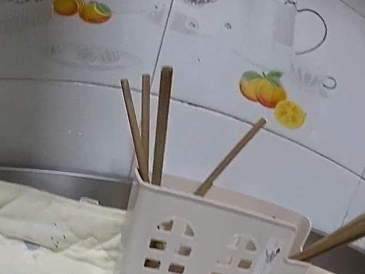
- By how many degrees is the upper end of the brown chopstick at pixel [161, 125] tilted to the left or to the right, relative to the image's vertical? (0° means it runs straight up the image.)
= Right by 5°
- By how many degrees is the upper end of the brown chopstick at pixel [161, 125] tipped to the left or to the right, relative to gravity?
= Left by 8°
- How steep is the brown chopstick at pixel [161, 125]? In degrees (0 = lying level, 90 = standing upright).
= 64°
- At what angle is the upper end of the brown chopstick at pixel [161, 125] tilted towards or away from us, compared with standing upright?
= Towards by 25°
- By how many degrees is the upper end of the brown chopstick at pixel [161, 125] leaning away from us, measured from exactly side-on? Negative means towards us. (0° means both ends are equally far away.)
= -29
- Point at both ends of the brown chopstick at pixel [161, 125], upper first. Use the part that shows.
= [167, 66] and [156, 185]
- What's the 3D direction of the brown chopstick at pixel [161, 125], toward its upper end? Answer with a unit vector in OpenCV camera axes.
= (0.13, -0.86, -0.49)
